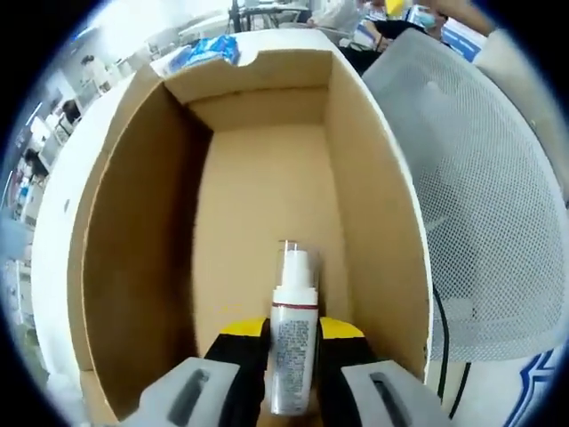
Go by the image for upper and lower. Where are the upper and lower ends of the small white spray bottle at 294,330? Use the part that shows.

299,242 and 288,415

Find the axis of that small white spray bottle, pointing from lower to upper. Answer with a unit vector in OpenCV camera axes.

(0.08, -0.87, 0.49)

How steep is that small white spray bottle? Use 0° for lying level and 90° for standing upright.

7°

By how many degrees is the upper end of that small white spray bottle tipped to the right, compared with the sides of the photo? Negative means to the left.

4

